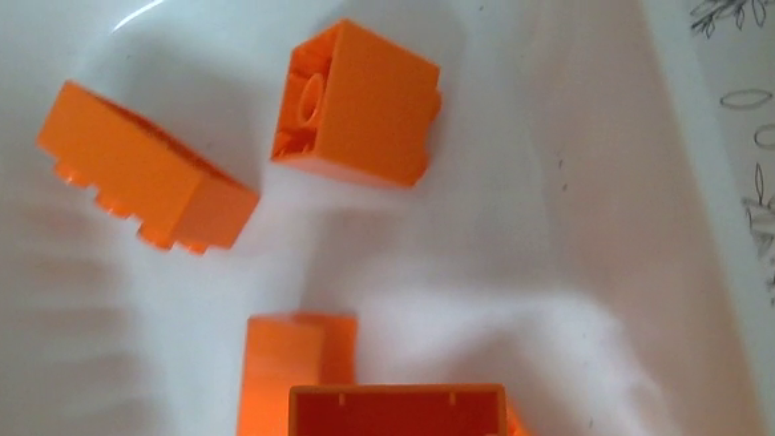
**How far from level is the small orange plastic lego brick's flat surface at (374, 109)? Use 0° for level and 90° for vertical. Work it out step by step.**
Normal (right, down, forward): (0.47, 0.03, -0.88)
Up: (-0.19, -0.13, -0.97)
Result: 41 degrees.

